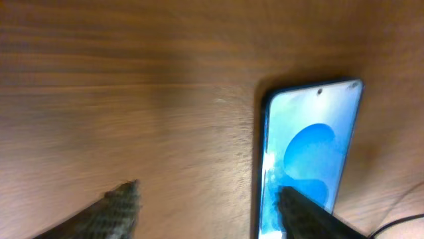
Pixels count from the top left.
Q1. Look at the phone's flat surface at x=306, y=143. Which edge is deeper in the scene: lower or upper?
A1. Lower

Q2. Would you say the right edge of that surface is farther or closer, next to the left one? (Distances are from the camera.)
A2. Farther

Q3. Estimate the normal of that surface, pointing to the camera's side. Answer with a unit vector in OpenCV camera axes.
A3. [0.31, 0.38, -0.87]

